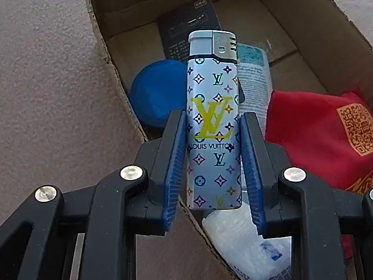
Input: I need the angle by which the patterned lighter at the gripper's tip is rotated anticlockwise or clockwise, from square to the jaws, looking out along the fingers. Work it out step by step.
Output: Ends: upper (212, 30); lower (213, 209)
Axis, lower to upper (right, down, forward): x=0.02, y=-1.00, z=0.08
Fingers: x=0.07, y=-0.57, z=0.82
Result: 1° anticlockwise.
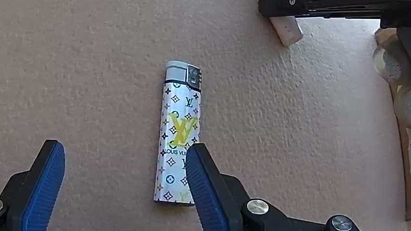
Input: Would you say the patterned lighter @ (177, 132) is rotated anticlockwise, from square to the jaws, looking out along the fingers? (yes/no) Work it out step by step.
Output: Ends: upper (187, 61); lower (165, 202)
Axis, lower to upper (right, down, forward): x=0.09, y=-0.92, z=0.38
Fingers: x=-0.26, y=-0.41, z=0.87
Result: No.
